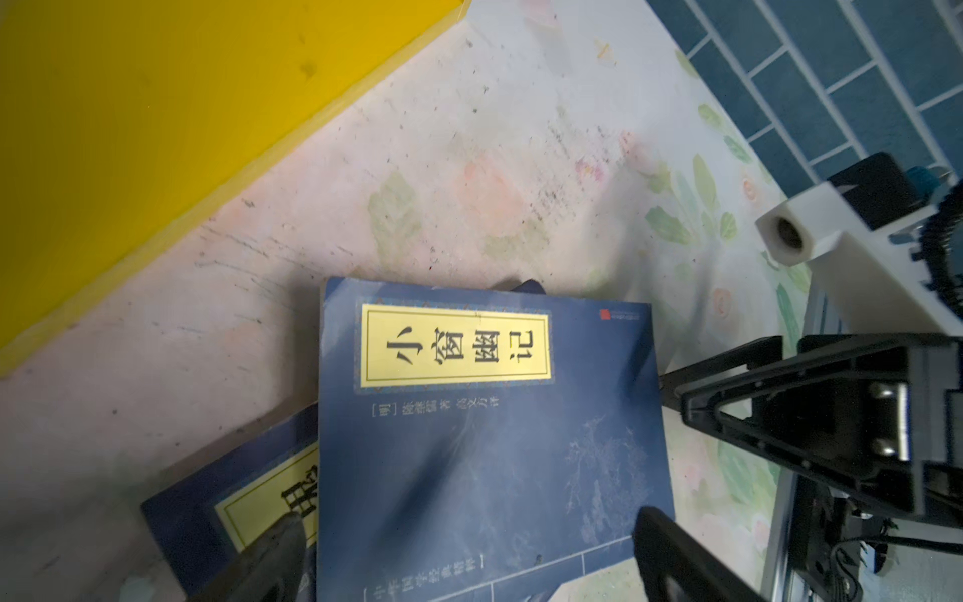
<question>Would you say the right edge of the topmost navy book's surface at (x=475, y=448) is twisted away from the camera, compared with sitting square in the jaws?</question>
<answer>Yep.</answer>
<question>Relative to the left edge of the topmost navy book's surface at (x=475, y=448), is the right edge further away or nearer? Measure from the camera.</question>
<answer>Further away.</answer>
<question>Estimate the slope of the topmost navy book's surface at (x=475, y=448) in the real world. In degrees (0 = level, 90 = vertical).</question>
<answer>7°.</answer>
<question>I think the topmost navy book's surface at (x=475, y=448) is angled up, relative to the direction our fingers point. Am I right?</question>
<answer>Yep.</answer>
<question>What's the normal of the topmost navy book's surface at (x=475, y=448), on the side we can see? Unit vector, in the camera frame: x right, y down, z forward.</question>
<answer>x=0.48, y=-0.18, z=-0.86</answer>
